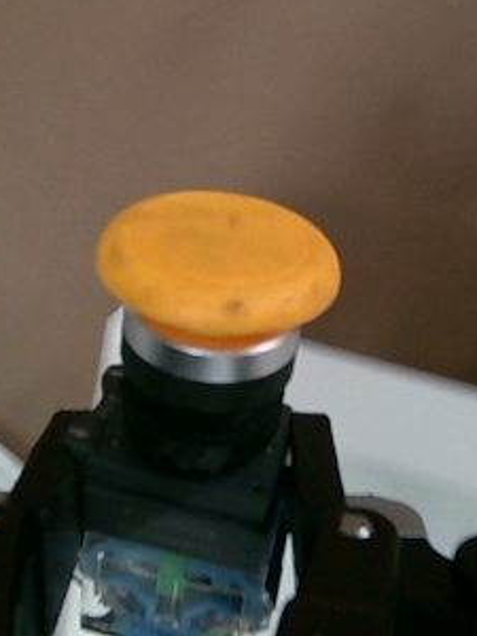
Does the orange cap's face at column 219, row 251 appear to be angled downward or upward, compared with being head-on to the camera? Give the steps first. Normal (right, down, forward): [0.09, -0.78, -0.61]
Result: Up
